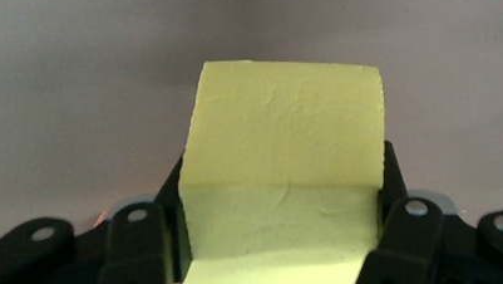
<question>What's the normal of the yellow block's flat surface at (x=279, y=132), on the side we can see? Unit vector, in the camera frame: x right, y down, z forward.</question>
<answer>(-0.08, -0.48, -0.87)</answer>
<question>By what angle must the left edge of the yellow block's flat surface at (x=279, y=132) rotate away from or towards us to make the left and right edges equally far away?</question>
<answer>Turn it 3 degrees towards us.</answer>
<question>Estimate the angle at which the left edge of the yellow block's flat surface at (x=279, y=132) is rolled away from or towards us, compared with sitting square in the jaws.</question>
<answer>2 degrees towards us.</answer>
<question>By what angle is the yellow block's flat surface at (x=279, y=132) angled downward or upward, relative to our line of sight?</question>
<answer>30 degrees upward.</answer>
